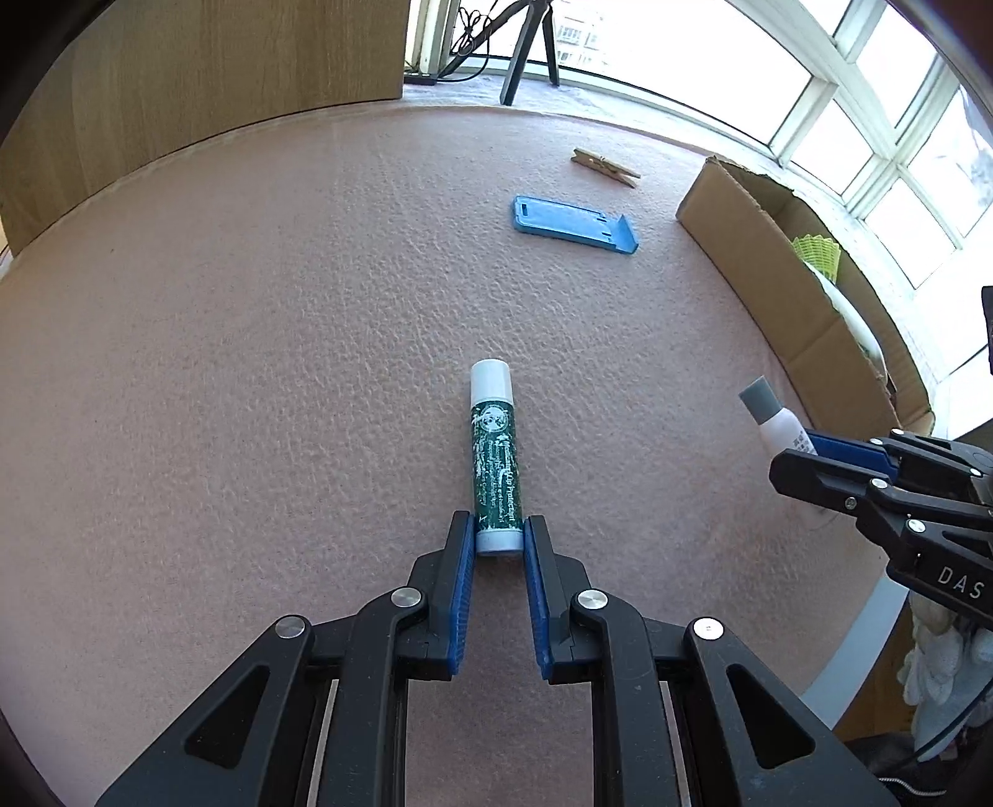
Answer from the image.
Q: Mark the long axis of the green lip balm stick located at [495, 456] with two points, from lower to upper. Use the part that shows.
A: [498, 554] and [492, 359]
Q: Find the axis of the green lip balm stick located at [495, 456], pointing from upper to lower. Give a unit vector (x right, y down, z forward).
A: (0.03, 0.87, -0.50)
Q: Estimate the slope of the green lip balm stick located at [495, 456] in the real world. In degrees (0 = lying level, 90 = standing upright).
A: 2 degrees
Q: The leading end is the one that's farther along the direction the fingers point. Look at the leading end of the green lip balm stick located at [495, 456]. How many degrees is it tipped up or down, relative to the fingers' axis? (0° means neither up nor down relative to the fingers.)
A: Up by 48 degrees
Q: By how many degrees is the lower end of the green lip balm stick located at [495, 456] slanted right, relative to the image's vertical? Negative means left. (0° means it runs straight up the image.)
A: 2
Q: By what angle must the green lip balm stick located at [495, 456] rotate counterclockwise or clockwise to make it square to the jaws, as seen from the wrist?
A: Turn it clockwise by 3 degrees
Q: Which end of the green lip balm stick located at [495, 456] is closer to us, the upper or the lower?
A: The lower end
